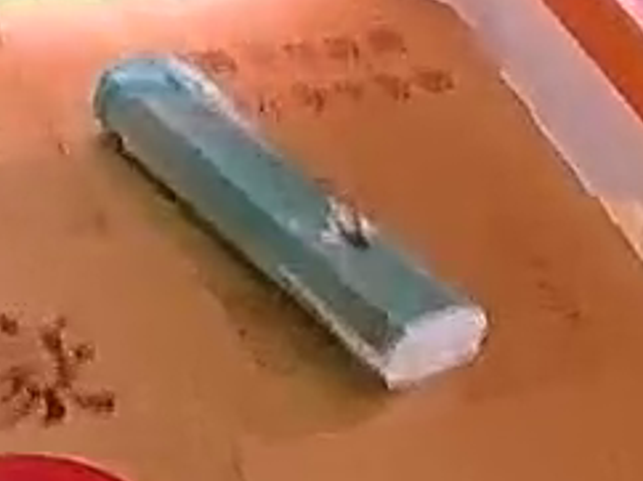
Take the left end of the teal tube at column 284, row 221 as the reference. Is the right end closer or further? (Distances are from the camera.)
closer
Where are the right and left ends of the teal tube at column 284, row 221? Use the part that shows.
column 459, row 378 and column 107, row 66
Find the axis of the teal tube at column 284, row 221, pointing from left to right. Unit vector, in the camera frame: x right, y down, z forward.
x=0.65, y=0.57, z=-0.50
